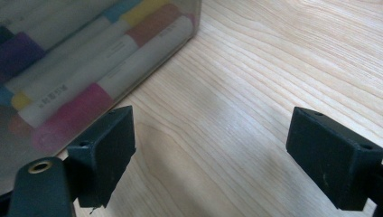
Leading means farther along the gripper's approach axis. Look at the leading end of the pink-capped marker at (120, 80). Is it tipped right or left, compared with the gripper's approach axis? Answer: Right.
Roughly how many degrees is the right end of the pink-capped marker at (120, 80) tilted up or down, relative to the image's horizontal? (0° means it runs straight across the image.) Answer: 39 degrees up.
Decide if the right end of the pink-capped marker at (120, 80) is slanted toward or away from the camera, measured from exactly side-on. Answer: Away.
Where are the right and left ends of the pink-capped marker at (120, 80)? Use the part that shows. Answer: (192, 22) and (36, 148)
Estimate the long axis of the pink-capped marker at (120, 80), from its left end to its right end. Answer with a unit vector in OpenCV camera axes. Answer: x=0.66, y=-0.68, z=0.34
